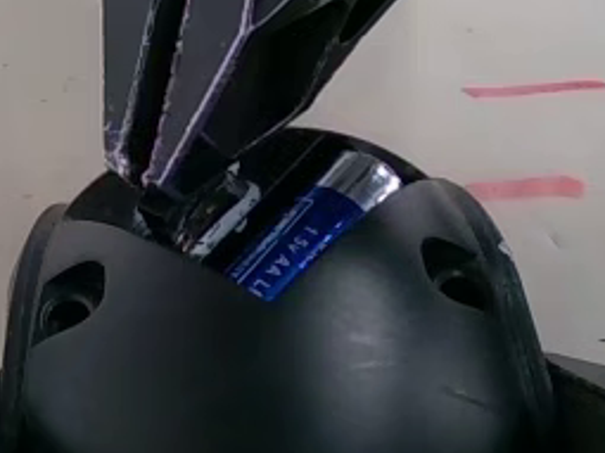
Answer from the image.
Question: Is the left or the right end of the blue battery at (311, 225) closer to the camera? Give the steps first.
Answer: Ends: right (380, 159); left (245, 290)
Axis, left to right (right, down, forward): [0.64, -0.62, 0.45]
Result: left

